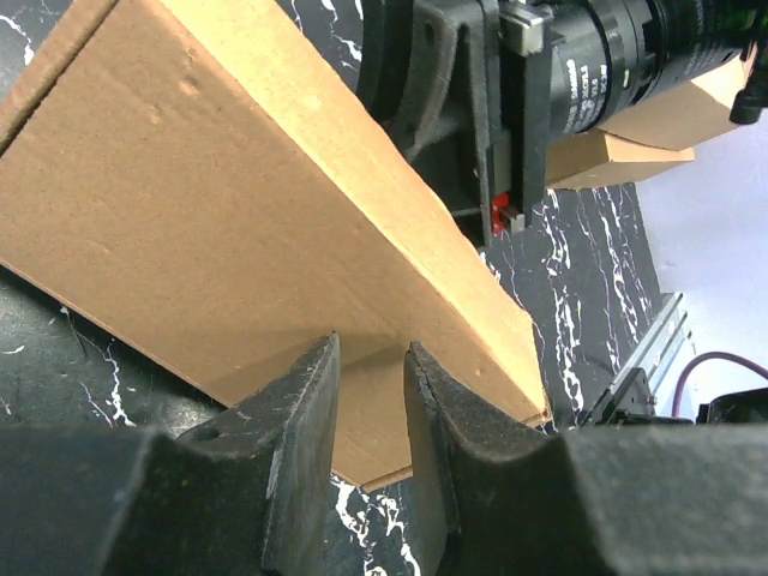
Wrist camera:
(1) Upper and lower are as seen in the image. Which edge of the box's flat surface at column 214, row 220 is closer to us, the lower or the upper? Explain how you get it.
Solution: Normal (right, down, forward): (0.00, 0.64, -0.77)
Result: Upper
